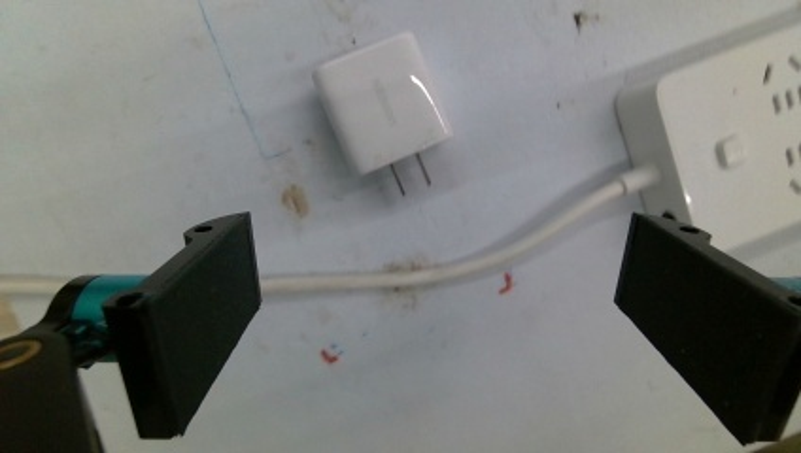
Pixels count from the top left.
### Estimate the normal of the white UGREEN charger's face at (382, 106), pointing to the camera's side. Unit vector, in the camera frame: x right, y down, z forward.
x=0.05, y=0.09, z=-1.00

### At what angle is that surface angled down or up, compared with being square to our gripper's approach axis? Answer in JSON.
{"direction": "up", "degrees": 13}

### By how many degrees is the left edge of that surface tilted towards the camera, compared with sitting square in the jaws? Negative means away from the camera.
3

